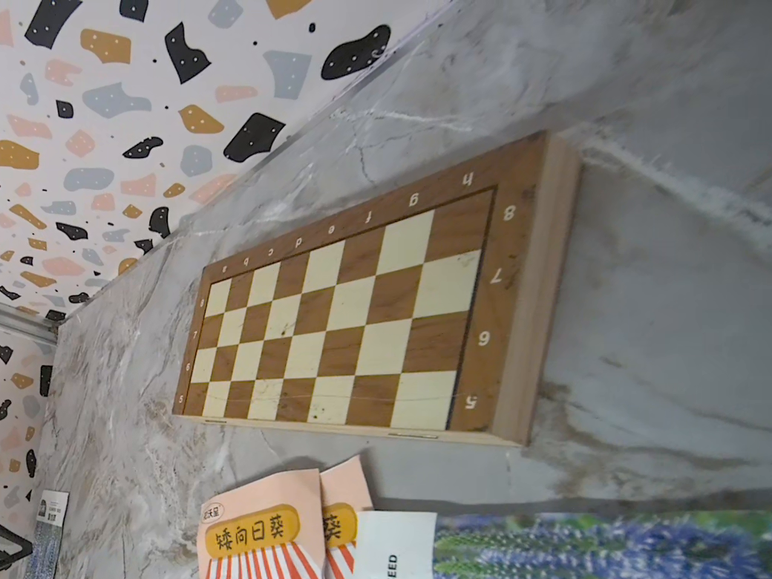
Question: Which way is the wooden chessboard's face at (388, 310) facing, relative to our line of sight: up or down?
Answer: up

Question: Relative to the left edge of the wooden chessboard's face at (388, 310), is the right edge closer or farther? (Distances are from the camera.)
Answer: closer

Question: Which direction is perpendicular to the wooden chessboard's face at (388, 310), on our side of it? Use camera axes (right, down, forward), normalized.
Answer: (-0.59, -0.35, -0.72)

